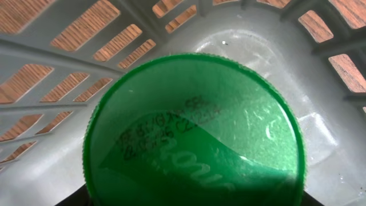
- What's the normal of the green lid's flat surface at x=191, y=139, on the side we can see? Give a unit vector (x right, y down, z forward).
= x=-0.03, y=0.00, z=-1.00
